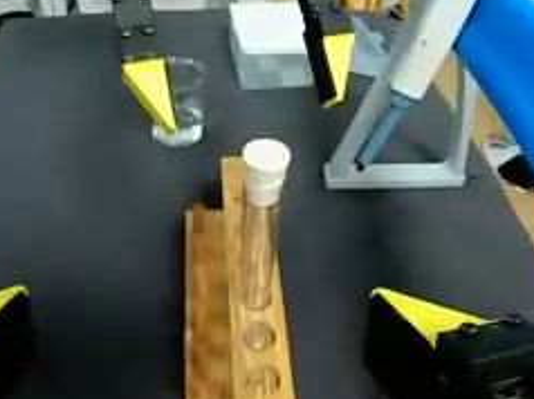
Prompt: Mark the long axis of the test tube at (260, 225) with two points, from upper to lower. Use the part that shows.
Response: (266, 139) and (252, 310)

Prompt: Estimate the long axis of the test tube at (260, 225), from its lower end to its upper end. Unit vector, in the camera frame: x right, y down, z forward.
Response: (0.05, -0.68, -0.73)

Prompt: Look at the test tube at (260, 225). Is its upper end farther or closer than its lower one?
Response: Closer.

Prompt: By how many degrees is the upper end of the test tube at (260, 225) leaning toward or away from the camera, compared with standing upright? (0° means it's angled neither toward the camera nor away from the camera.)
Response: 1 degree away.

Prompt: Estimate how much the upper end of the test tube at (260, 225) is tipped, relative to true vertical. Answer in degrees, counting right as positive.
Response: -2

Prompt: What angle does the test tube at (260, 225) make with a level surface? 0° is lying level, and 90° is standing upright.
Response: 87 degrees.

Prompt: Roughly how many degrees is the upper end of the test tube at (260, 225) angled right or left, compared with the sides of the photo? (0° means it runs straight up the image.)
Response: 4 degrees right.

